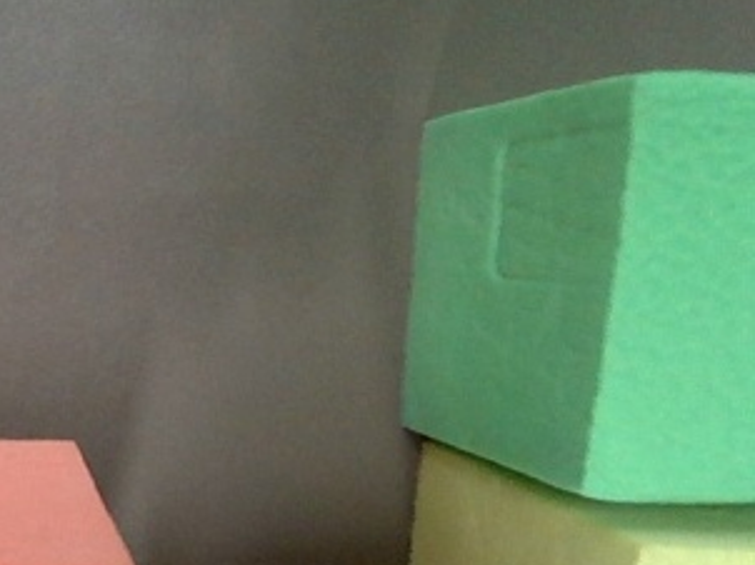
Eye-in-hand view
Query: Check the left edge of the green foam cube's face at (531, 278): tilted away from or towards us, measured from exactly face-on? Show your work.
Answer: Normal (right, down, forward): (-0.91, -0.04, -0.41)
Result: away
